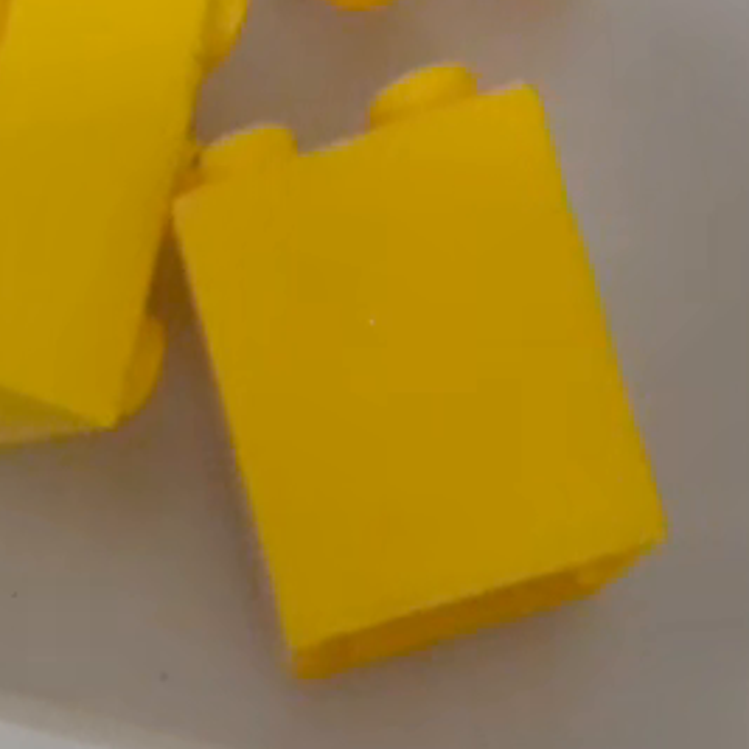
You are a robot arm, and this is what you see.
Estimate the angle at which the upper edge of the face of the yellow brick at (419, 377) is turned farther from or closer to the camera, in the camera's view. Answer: Farther by 13°.
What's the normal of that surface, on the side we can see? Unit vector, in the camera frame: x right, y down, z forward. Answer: x=0.05, y=-0.23, z=-0.97
